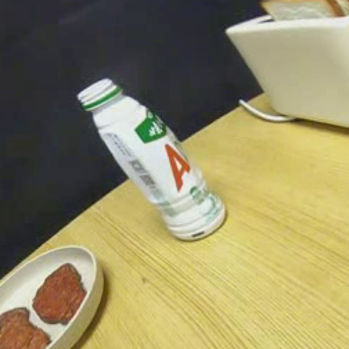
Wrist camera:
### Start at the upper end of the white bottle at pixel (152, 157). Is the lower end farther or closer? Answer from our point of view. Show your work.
Ends: lower (206, 235); upper (92, 84)
Axis, upper to lower (right, down, forward): (0.48, 0.83, 0.29)
Result: farther

